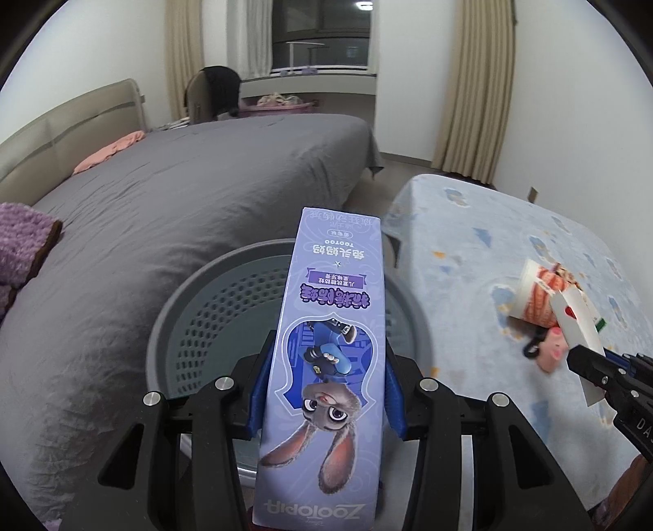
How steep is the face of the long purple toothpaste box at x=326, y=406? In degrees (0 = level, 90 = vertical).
9 degrees
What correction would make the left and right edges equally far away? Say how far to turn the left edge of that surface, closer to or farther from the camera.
turn it 4 degrees farther from the camera
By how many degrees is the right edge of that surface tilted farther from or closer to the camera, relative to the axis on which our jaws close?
3 degrees farther
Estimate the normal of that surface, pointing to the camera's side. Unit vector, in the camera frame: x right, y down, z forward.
x=0.07, y=-0.63, z=-0.78
